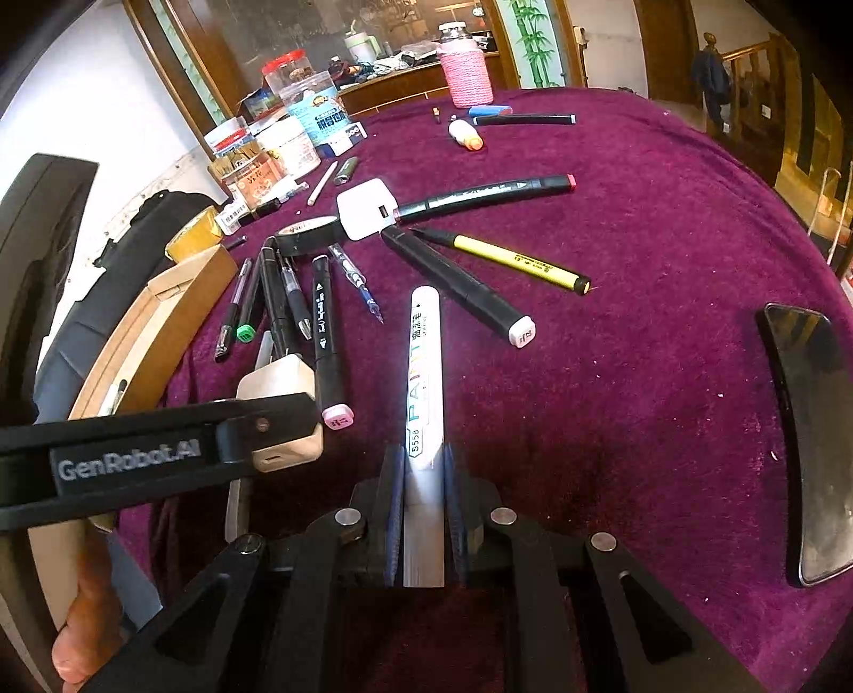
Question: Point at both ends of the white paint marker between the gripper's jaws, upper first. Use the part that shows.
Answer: (x=424, y=285) and (x=424, y=587)

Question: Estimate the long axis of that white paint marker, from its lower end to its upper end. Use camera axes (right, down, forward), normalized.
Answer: x=0.00, y=-0.78, z=0.63

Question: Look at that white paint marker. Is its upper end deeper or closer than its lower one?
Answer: deeper

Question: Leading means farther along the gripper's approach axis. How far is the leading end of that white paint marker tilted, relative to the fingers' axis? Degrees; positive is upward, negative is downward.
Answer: 40

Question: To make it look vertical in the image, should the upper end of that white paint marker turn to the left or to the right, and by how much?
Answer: 0°

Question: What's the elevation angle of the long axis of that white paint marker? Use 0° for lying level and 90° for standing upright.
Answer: 0°

